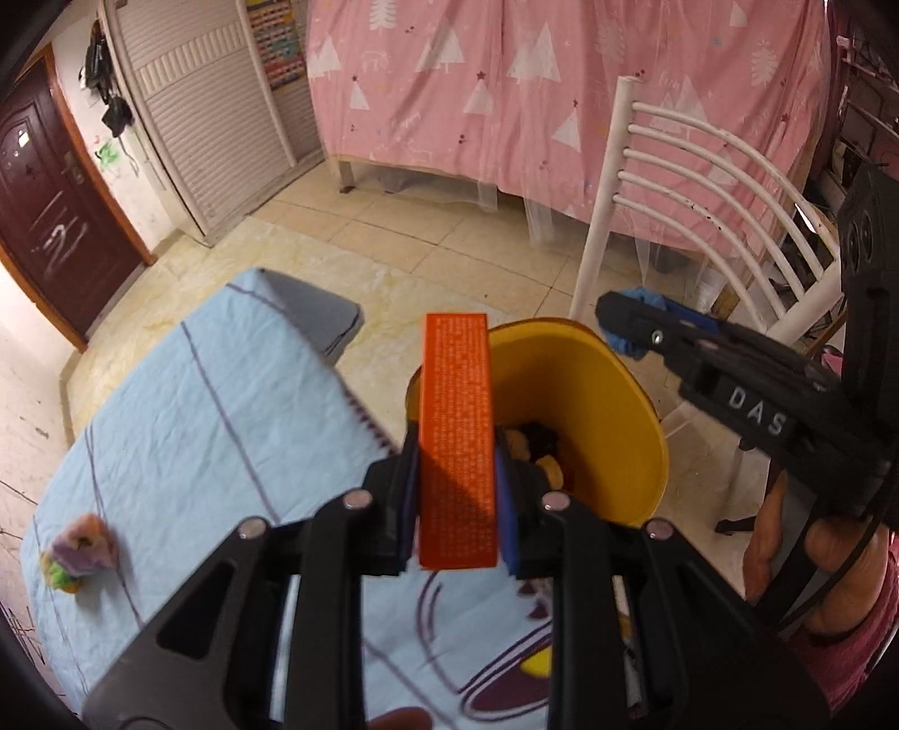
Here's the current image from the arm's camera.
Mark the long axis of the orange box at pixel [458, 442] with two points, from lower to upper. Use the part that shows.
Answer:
[461, 570] and [455, 312]
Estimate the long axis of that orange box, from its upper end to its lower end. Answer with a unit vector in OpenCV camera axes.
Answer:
[0.01, 0.88, -0.47]
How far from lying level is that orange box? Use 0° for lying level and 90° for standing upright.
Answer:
2 degrees
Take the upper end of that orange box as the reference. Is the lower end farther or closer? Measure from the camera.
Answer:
closer
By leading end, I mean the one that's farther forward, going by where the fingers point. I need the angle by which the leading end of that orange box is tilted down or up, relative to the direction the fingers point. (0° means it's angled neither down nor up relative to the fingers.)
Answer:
up by 45 degrees
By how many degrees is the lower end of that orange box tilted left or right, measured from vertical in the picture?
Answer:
right by 1 degree
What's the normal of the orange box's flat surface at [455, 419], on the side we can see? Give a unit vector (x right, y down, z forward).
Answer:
[0.01, -0.48, -0.88]
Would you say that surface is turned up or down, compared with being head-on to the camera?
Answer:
up
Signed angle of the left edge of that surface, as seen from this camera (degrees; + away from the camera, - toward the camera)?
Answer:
-1
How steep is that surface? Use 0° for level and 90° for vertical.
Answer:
6 degrees
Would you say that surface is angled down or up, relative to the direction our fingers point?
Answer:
up
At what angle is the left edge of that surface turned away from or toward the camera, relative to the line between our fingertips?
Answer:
0 degrees
